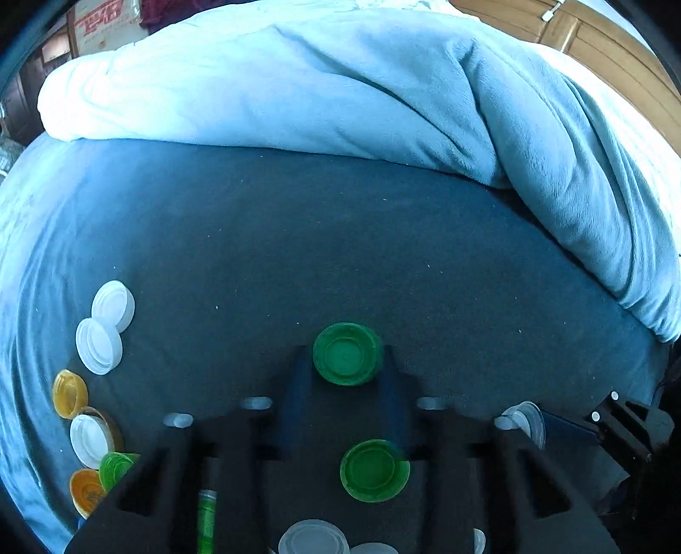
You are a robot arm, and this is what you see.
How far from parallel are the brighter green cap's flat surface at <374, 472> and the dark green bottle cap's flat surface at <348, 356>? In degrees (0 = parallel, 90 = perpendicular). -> 11°
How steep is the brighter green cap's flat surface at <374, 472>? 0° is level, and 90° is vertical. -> 9°
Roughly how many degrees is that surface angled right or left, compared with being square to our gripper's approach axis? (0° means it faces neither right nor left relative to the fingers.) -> 6° left
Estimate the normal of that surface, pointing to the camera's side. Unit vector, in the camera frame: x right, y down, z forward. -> (-0.07, -0.46, -0.88)
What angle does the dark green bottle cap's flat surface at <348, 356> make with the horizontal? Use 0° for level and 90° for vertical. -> 14°
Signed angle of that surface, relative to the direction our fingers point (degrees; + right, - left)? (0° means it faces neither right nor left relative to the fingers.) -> -3
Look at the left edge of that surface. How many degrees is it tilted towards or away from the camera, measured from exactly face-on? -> 0°
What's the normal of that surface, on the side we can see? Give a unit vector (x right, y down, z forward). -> (-0.03, -0.29, -0.96)
